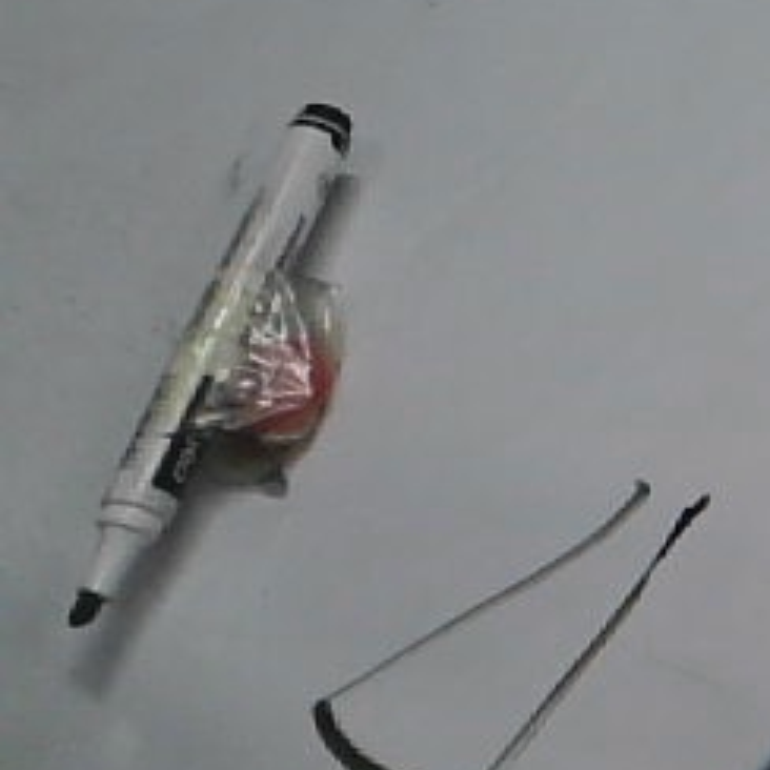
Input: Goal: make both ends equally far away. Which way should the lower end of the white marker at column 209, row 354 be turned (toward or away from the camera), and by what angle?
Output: Turn it 23 degrees away from the camera
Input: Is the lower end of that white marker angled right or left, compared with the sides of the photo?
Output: Left
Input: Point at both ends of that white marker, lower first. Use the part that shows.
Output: column 78, row 627 and column 329, row 106
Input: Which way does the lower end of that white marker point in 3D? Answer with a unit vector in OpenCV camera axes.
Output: [-0.30, 0.87, -0.40]
